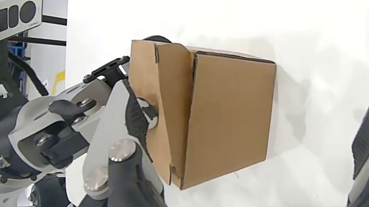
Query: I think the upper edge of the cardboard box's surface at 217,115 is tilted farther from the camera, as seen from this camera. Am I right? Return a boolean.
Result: False
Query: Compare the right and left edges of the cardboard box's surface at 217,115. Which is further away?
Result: The right edge
